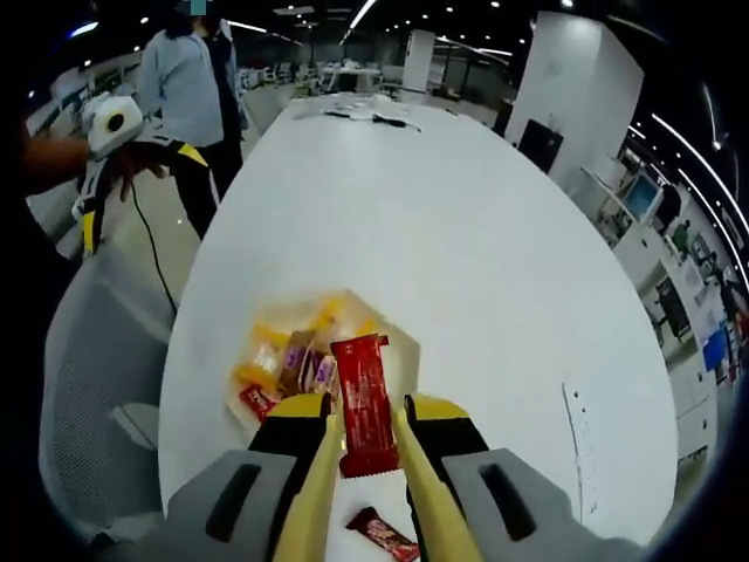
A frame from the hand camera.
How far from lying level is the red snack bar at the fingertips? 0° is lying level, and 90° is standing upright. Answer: 0 deg
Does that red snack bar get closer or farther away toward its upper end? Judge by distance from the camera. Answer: farther away
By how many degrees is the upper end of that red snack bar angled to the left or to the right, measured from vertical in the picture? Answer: left by 7 deg
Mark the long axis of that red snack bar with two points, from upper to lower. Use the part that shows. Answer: (x=359, y=336) and (x=375, y=474)
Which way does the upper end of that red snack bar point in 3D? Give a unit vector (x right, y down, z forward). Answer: x=-0.12, y=-0.79, z=0.60
